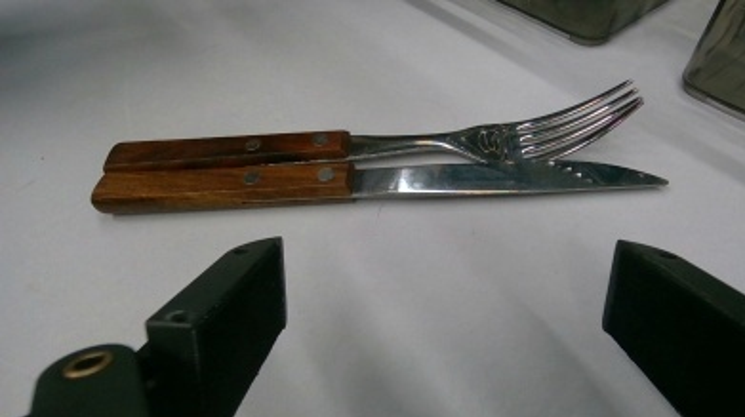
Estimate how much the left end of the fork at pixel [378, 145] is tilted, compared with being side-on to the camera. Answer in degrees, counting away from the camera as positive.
6
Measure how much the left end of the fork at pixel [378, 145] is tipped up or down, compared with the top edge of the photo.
Down by 2 degrees.
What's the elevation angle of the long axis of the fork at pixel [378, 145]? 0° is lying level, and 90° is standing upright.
3 degrees.
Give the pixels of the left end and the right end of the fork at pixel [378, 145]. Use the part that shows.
[101, 158] and [639, 135]
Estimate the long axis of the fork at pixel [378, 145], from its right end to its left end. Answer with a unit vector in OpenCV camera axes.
x=-0.99, y=0.04, z=0.09
